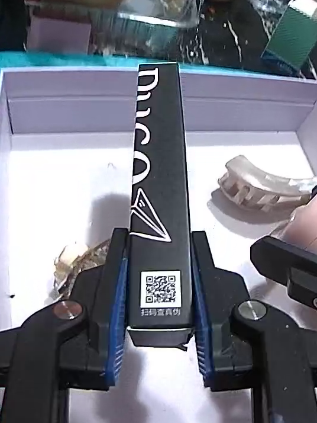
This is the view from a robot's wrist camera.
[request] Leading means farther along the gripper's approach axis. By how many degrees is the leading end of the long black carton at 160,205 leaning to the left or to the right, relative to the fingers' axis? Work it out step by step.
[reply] Ends: upper 158,63; lower 161,346
Axis, lower to upper (right, down, forward): x=-0.01, y=-0.86, z=0.51
Fingers: x=-0.02, y=-0.43, z=0.90
Result: 0 deg
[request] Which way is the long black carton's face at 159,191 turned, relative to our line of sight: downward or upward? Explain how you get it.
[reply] Normal (right, down, forward): x=-0.03, y=-0.51, z=-0.86
Result: up
